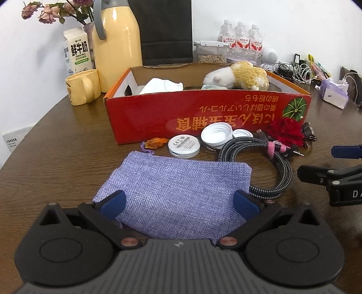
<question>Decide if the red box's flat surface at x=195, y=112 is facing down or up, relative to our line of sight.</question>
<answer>Down</answer>
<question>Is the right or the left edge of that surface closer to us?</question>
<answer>Left</answer>
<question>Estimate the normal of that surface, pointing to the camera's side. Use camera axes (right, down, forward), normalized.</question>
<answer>x=0.14, y=0.64, z=-0.76</answer>
